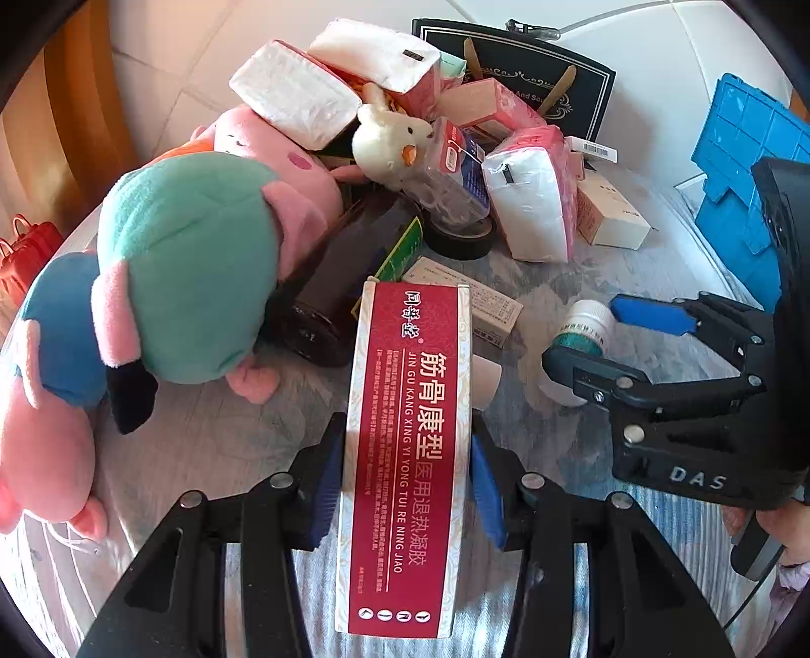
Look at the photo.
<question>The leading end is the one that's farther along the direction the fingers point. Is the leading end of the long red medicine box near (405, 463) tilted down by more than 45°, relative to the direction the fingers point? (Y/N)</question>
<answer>N</answer>
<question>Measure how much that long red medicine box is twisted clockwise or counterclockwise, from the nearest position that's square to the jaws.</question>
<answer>clockwise by 5°</answer>
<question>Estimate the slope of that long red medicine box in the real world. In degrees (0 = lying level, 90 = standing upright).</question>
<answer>12°</answer>
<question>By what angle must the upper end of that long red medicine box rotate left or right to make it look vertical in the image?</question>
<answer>turn it left by 4°</answer>
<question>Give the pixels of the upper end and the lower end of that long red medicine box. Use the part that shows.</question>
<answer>(417, 281) and (391, 639)</answer>
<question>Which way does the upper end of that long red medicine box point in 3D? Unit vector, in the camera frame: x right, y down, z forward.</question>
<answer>x=0.07, y=-0.92, z=0.40</answer>
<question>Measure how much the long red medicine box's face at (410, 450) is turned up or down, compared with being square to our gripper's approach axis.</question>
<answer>up by 36°</answer>
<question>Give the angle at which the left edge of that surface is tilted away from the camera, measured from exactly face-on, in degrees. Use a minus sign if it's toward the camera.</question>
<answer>-1</answer>
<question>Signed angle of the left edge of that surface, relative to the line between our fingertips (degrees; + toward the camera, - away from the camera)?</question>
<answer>-1</answer>
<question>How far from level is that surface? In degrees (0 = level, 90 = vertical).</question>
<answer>12°</answer>
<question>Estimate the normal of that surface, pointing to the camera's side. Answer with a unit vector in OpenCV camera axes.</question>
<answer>x=0.01, y=-0.39, z=-0.92</answer>
